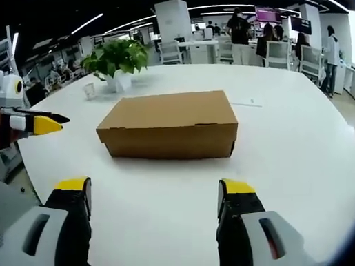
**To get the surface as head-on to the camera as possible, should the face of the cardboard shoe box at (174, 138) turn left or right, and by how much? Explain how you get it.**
Normal (right, down, forward): (-0.09, 0.63, -0.77)
Result: turn it 8 degrees right

